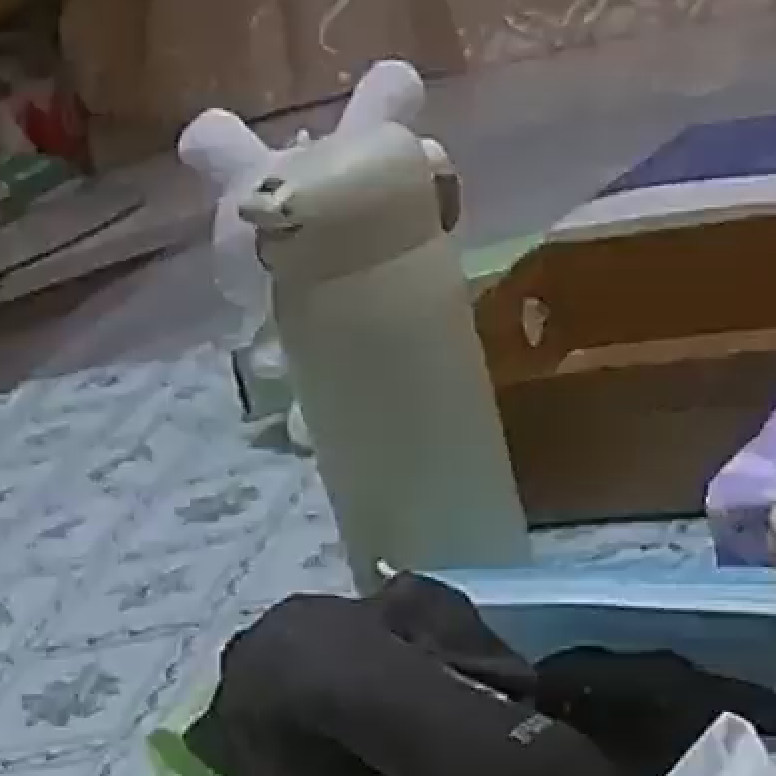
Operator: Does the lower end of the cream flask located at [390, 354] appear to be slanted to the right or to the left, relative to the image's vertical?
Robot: right
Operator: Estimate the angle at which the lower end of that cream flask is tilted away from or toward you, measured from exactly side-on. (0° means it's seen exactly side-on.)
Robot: away by 15°
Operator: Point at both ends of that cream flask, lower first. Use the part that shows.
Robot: [449, 584] and [335, 125]
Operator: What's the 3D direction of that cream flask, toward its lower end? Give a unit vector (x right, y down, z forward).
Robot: [0.25, 0.93, 0.27]
